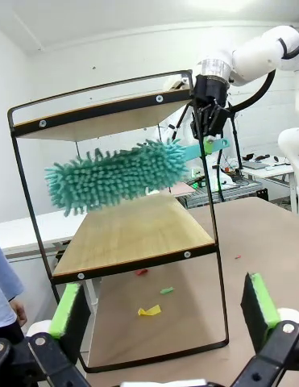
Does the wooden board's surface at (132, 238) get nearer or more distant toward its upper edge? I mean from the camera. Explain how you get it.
Normal (right, down, forward): x=-0.18, y=-0.97, z=-0.18
Result: More distant
